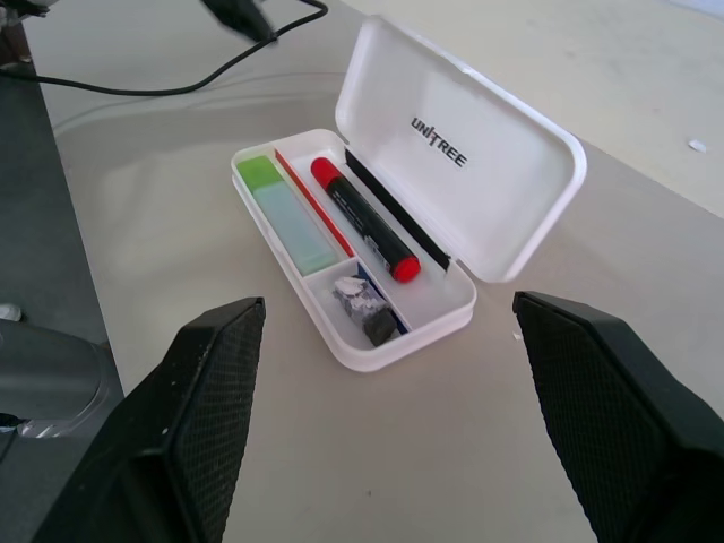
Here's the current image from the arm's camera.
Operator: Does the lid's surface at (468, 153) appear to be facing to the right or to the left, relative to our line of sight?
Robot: to the left
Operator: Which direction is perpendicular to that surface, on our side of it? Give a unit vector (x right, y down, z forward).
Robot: [-0.82, 0.11, -0.56]
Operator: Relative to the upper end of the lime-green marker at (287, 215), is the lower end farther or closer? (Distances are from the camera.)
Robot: closer
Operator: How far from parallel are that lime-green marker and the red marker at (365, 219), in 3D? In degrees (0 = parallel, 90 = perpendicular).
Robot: 4°
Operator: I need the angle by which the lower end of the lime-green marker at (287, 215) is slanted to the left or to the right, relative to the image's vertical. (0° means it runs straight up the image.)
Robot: to the right by 33°
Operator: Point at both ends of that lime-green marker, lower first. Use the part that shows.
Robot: (323, 270) and (249, 156)
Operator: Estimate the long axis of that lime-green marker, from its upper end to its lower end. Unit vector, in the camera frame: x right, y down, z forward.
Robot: [0.50, 0.70, -0.50]
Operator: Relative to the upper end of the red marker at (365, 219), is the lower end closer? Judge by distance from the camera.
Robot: yes
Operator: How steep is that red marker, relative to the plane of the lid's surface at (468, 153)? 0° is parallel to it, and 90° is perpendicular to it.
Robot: 2°
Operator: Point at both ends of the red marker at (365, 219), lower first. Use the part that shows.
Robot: (414, 277) and (314, 160)
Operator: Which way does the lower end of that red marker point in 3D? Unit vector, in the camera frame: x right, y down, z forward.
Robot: [0.50, 0.66, -0.56]
